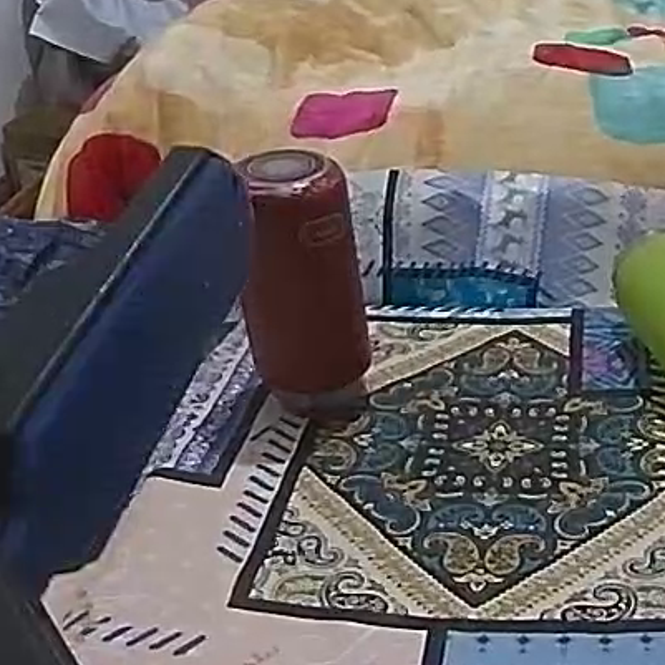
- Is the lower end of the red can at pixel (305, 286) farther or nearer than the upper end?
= Farther
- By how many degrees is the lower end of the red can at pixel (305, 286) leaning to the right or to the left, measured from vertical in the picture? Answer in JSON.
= {"direction": "right", "degrees": 5}
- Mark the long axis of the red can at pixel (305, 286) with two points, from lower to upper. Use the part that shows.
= (319, 422) and (296, 149)
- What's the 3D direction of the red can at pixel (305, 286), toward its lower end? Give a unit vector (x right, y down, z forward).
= (0.05, 0.87, 0.49)
